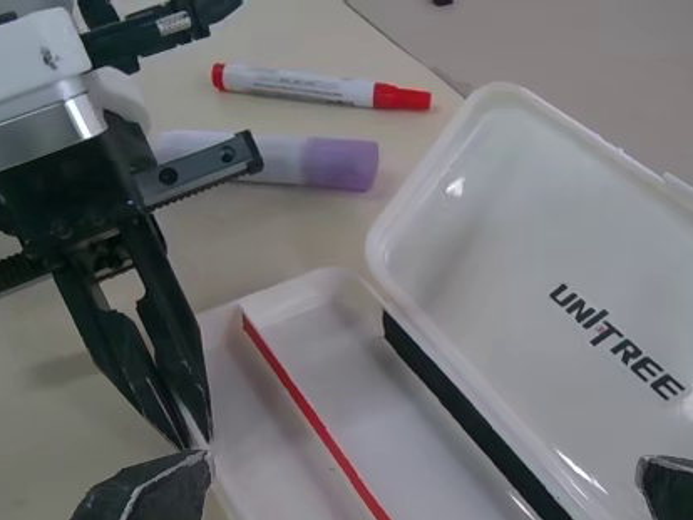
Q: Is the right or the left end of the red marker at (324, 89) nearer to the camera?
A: the right end
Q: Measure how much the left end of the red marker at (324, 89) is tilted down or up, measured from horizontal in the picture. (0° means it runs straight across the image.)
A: up by 7°
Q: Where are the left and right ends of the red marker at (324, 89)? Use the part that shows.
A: (213, 76) and (431, 102)
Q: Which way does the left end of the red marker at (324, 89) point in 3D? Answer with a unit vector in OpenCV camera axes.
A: x=-0.97, y=-0.14, z=0.19
